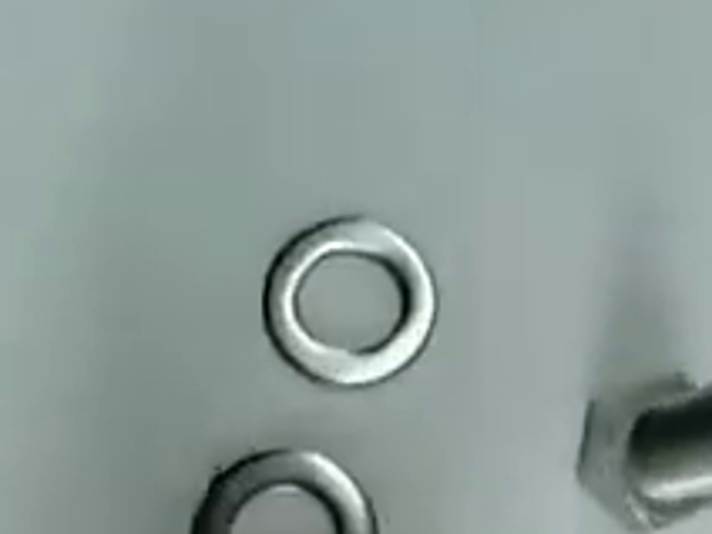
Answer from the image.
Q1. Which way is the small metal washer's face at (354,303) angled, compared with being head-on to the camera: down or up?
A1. Up

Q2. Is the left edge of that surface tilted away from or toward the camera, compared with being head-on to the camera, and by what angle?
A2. Toward the camera by 4°

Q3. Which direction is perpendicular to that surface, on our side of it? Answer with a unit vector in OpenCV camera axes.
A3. [0.07, -0.34, -0.94]

